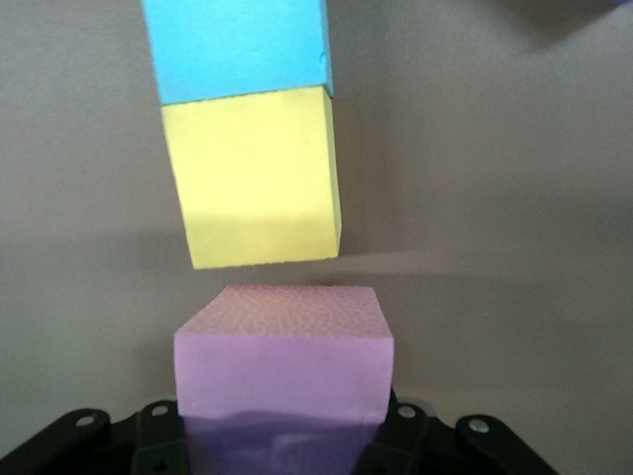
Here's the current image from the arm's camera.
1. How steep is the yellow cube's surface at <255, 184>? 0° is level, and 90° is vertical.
2°
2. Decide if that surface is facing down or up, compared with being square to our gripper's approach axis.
Down
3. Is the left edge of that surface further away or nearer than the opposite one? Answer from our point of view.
Further away
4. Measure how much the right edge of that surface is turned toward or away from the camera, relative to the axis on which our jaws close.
4° toward
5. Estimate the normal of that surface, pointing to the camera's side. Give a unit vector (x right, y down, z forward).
[-0.08, 0.25, -0.97]
